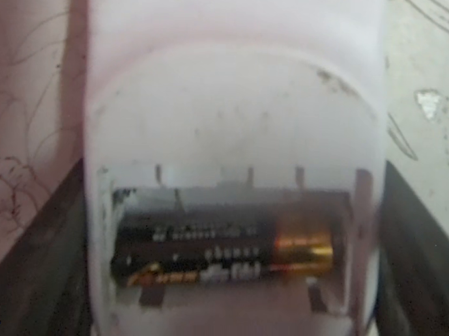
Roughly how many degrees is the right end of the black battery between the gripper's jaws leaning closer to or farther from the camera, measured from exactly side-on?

1 degree farther

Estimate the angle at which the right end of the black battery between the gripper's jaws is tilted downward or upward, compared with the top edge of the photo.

2 degrees up

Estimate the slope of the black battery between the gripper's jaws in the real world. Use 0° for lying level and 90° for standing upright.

1 degree

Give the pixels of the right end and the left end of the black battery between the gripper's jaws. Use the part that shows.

(341,243) and (111,253)

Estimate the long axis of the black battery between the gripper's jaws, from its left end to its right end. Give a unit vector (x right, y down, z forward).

(1.00, -0.03, 0.01)

